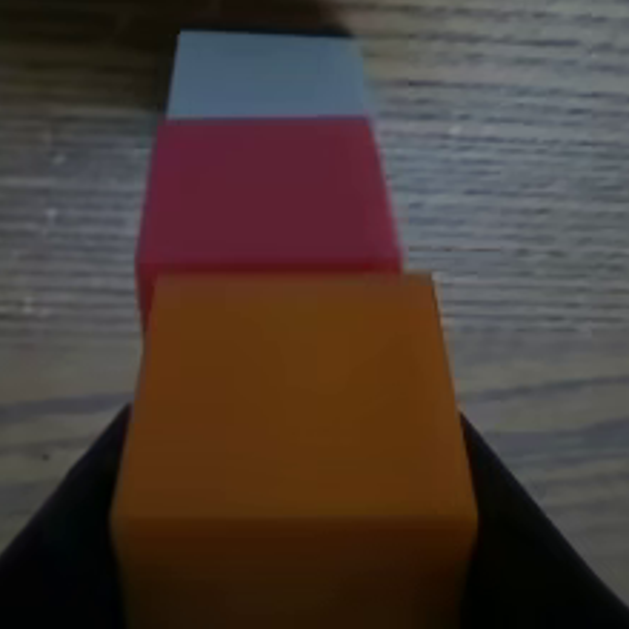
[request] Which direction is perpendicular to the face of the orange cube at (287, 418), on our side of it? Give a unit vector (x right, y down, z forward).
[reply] x=0.03, y=-0.57, z=-0.82
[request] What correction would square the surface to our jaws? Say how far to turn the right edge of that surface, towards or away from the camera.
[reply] turn it 3° towards the camera
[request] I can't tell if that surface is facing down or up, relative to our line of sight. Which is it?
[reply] up
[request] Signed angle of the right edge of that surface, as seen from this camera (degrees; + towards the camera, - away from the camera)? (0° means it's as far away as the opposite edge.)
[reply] -1
